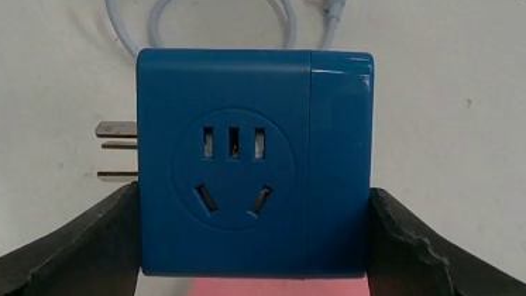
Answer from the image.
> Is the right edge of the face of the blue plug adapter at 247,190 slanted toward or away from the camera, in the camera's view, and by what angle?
toward the camera by 3°
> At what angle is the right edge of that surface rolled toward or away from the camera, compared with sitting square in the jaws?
0°
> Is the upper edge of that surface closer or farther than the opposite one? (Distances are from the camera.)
closer
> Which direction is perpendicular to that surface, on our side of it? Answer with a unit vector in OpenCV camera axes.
(-0.03, 0.10, -0.99)
